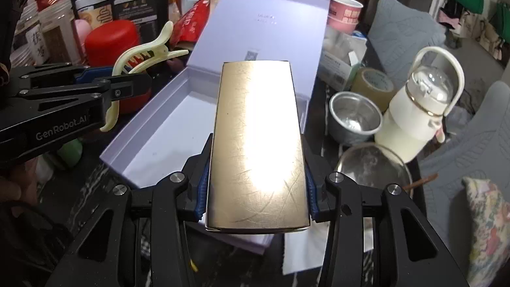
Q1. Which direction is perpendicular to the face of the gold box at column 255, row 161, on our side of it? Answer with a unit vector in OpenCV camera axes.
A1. (-0.02, -0.42, -0.91)

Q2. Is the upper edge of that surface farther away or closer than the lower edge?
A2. farther away

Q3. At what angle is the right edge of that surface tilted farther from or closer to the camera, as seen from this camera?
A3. 1 degree closer to the camera

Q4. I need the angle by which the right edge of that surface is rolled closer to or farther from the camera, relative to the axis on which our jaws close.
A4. 1 degree closer to the camera

